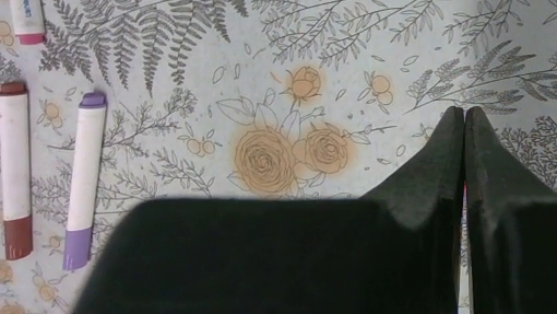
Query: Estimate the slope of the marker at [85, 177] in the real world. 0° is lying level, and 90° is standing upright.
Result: 0 deg
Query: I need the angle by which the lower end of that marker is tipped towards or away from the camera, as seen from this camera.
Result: Away from the camera by 31 deg
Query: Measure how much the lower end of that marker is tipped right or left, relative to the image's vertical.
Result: Left by 7 deg
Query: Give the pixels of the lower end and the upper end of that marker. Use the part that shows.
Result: [73, 270] and [95, 92]
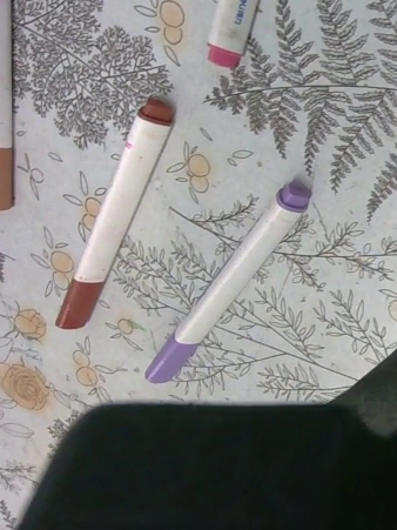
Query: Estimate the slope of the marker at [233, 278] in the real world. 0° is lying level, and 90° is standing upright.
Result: 0 deg
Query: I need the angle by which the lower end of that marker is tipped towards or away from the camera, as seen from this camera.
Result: Away from the camera by 38 deg
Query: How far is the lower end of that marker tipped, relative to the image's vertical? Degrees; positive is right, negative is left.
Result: -38
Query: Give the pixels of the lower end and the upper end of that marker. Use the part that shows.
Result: [152, 382] and [305, 185]
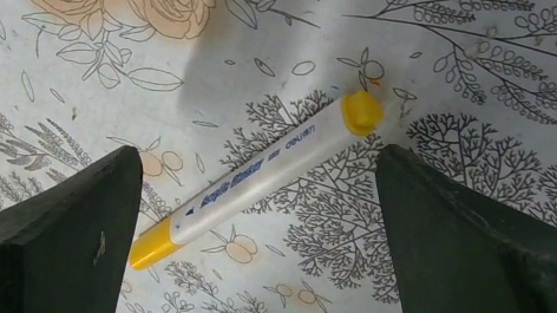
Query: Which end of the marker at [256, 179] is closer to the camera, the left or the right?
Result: The right end
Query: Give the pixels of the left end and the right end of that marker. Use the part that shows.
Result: [128, 261] and [377, 101]
